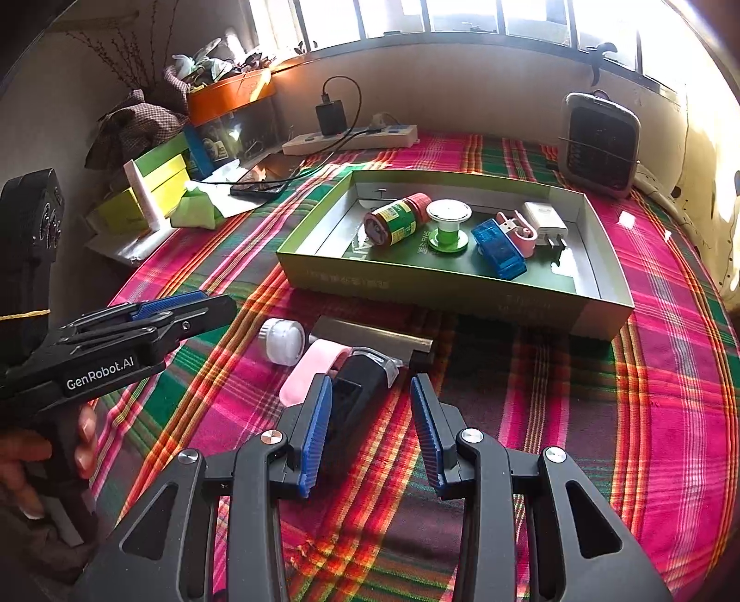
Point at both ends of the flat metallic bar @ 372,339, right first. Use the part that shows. 430,353 and 313,324
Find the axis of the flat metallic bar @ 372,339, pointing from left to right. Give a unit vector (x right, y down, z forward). x=0.91, y=0.18, z=-0.37
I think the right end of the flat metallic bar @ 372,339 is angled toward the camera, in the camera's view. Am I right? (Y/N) Y
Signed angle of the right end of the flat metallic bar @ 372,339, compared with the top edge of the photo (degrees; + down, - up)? 14
